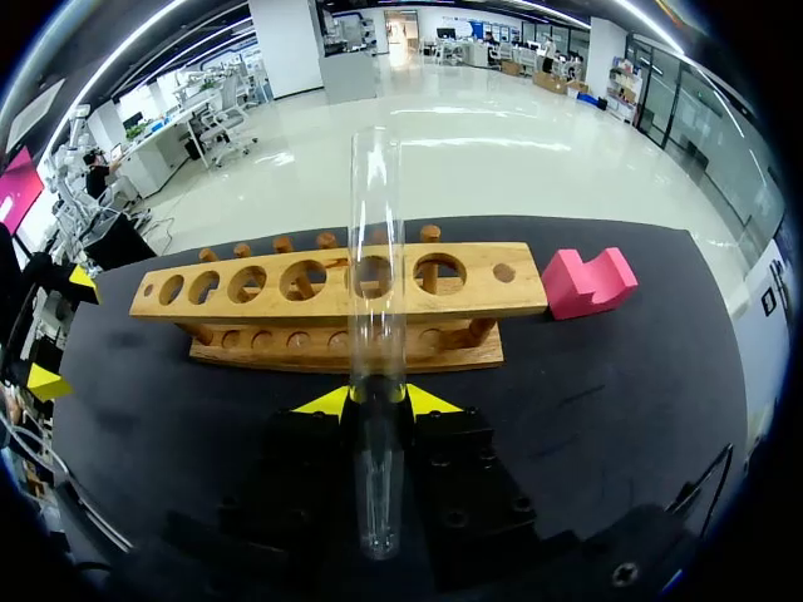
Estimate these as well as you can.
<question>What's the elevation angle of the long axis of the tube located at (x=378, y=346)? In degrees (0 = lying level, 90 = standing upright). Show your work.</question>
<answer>Ends: lower (x=384, y=559); upper (x=376, y=128)
Axis, upper to lower (right, down, forward): (0.02, 1.00, -0.02)
Up: (-0.03, -0.53, -0.85)
Result: 31 degrees</answer>
